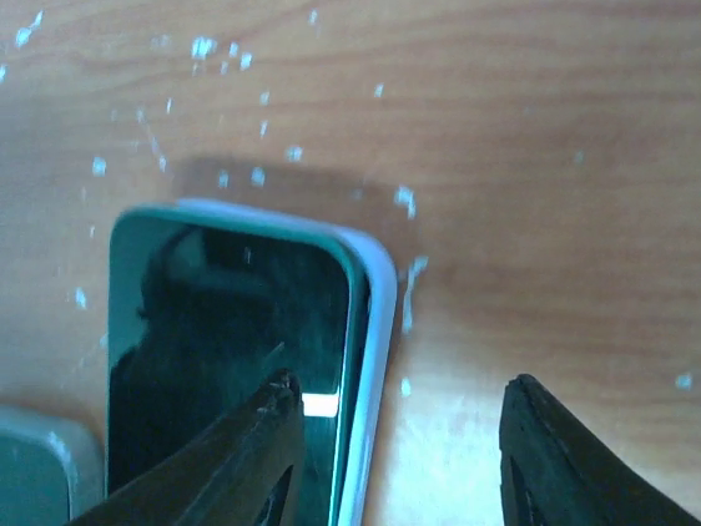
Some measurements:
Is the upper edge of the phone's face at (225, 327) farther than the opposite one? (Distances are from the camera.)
No.
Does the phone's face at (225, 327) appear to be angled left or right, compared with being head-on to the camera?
Left.
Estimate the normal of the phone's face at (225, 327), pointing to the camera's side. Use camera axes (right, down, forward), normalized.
[-0.41, 0.13, -0.90]
